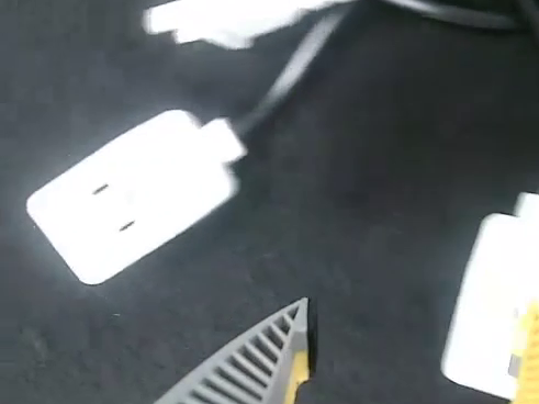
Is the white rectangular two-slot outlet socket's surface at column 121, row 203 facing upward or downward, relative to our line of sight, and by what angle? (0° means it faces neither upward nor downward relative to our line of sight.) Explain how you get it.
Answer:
Normal (right, down, forward): (-0.05, 0.12, -0.99)
Result: 8 degrees down
